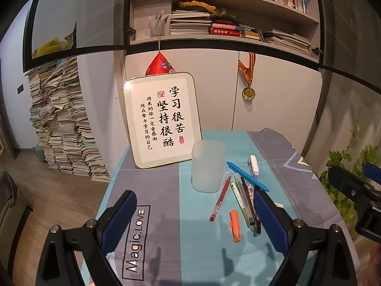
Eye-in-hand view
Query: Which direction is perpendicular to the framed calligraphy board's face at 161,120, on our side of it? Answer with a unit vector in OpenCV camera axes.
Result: [0.26, 0.10, -0.96]
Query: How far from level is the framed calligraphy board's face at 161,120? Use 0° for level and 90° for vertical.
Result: 65°
